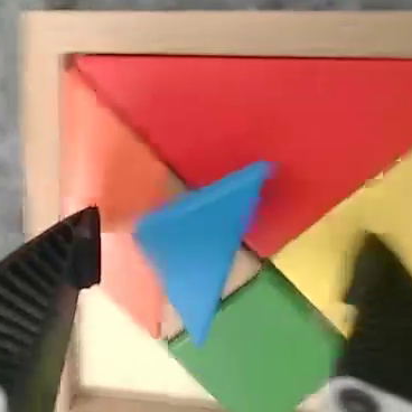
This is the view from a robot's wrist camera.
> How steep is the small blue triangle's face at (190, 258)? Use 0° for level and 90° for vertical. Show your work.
Normal (right, down, forward): (-0.15, 0.43, -0.89)
Up: (-0.06, 0.36, -0.93)
Result: 7°.
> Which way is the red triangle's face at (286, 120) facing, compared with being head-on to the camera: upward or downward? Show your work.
Normal (right, down, forward): (-0.05, 0.36, -0.93)
Result: Downward.
